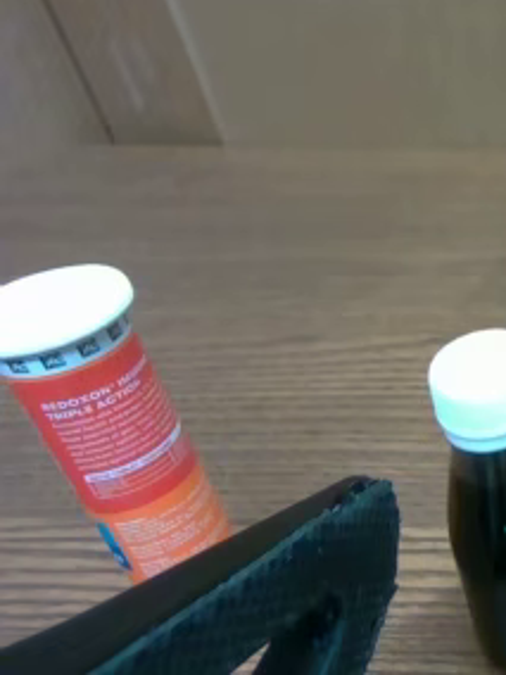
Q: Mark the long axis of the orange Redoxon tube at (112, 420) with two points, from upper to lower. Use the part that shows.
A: (45, 271) and (177, 563)
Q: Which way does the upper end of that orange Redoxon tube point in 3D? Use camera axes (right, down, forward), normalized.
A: [-0.23, -0.82, -0.53]
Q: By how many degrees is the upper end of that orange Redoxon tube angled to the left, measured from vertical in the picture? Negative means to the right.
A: 24
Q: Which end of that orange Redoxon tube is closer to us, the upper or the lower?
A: The upper end.
